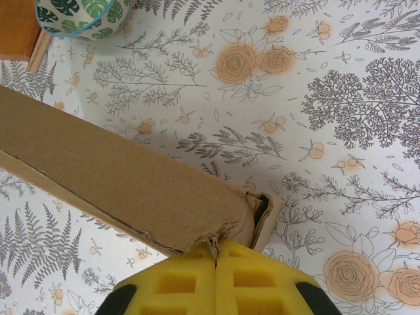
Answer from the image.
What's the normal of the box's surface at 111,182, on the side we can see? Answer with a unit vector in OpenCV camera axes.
[0.06, -0.80, -0.60]
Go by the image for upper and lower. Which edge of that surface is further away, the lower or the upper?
the upper edge
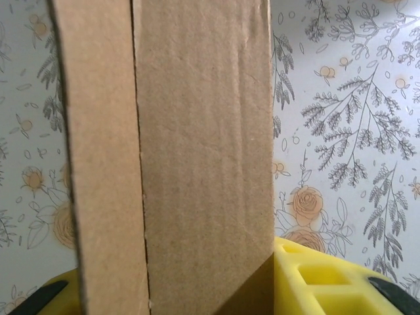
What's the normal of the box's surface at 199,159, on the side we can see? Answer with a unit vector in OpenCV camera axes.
[0.26, 0.08, -0.96]
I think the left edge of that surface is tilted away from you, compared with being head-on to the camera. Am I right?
no
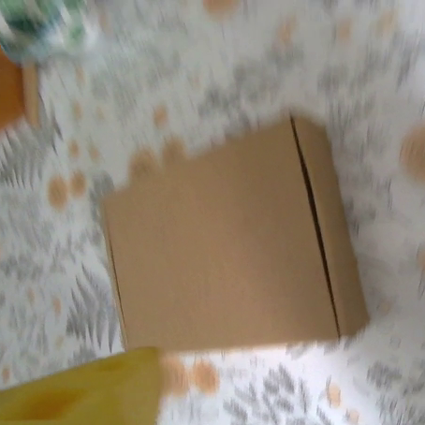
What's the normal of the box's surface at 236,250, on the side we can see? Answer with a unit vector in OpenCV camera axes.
[-0.66, 0.00, -0.75]
